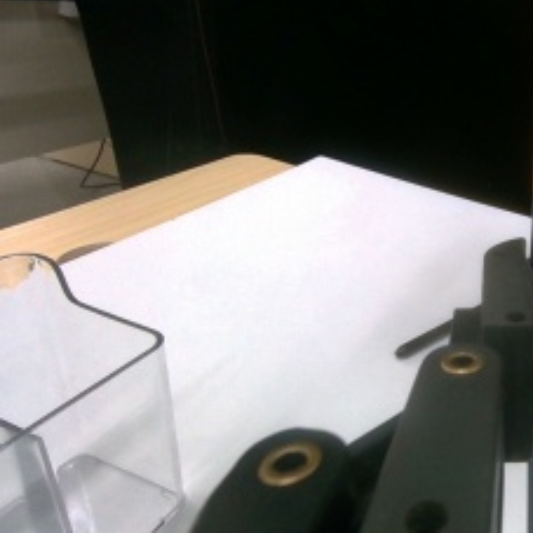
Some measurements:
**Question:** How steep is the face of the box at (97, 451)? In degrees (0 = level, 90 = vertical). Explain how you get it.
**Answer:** Normal (right, down, forward): [0.80, 0.31, -0.51]
Up: [-0.03, -0.85, -0.52]
Result: 89°.

